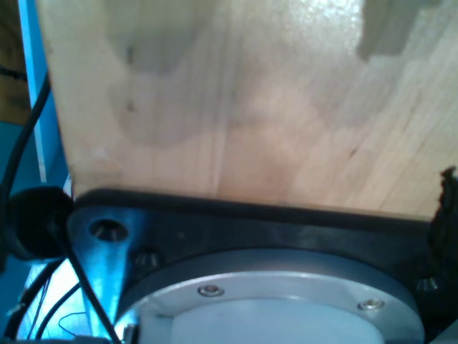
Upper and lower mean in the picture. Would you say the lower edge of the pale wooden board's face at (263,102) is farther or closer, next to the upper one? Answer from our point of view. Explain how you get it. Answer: Normal (right, down, forward): [-0.02, 0.71, -0.70]
Result: farther
